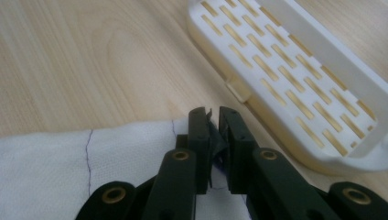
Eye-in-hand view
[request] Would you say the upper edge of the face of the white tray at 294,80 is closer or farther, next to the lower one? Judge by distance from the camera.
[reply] Farther.
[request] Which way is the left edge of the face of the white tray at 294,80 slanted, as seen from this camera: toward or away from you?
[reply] Toward me.
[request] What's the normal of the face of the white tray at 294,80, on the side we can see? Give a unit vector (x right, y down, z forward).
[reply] x=0.11, y=-0.37, z=-0.92
